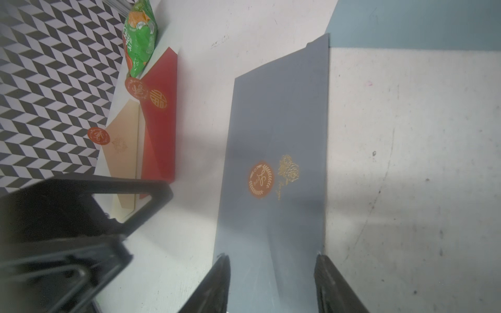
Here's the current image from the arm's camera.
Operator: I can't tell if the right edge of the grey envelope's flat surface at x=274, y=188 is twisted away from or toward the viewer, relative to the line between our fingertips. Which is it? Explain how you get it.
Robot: Normal (right, down, forward): (-0.64, -0.21, -0.74)
Line between the fingertips: (1.00, 0.01, -0.07)
Result: toward the viewer
